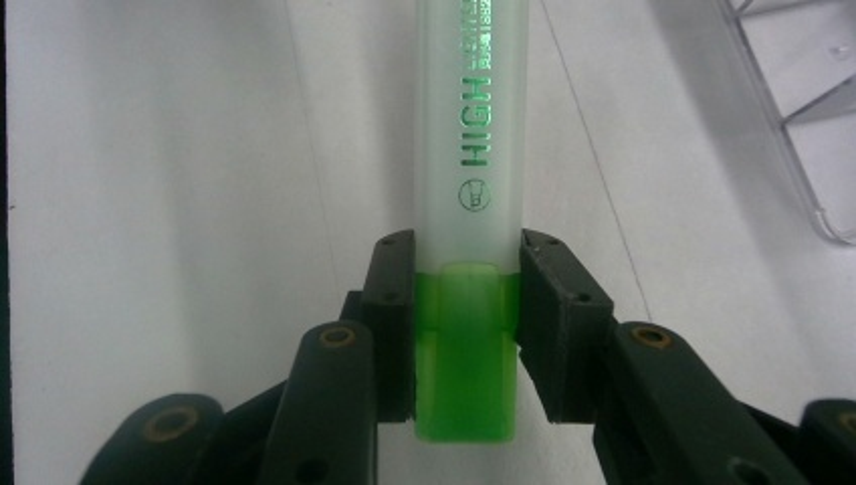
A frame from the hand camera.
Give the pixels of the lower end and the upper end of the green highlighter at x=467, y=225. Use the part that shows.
x=457, y=443 and x=477, y=0
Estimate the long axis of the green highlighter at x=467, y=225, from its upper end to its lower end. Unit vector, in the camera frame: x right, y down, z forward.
[-0.04, 1.00, 0.08]
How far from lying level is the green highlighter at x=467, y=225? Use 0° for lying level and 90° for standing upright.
16 deg.
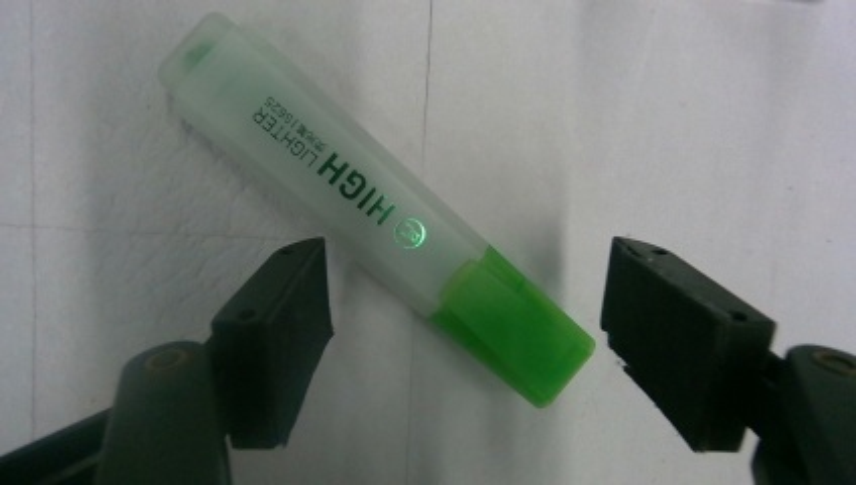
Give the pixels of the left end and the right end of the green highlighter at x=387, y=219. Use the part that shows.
x=184, y=40 and x=570, y=378
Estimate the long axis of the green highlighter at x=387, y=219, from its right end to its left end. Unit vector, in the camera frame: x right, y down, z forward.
[-0.74, -0.65, -0.18]
